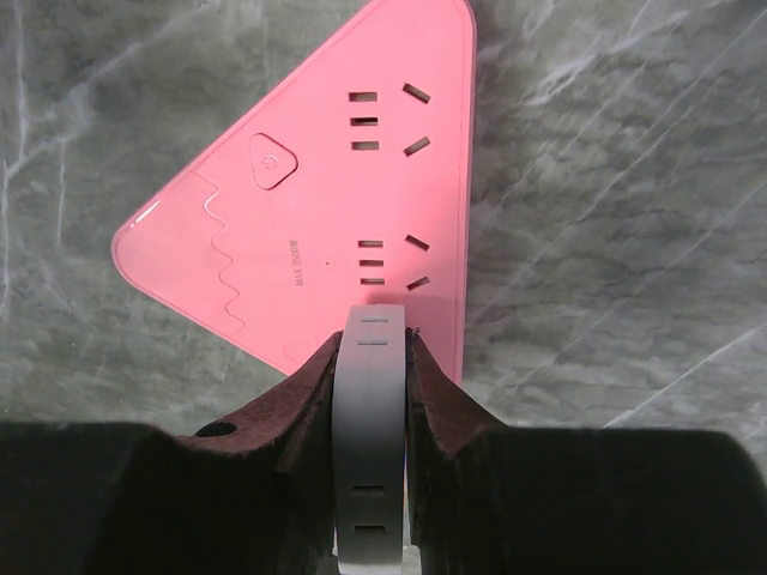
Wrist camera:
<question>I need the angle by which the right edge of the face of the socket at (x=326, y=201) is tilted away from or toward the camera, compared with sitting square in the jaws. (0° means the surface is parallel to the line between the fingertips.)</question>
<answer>Toward by 6°.</answer>
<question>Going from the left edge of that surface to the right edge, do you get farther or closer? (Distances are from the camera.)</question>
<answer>Closer.</answer>
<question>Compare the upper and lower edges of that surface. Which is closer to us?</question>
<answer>Upper.</answer>
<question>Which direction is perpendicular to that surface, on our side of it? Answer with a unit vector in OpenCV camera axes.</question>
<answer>[-0.13, 0.44, -0.89]</answer>
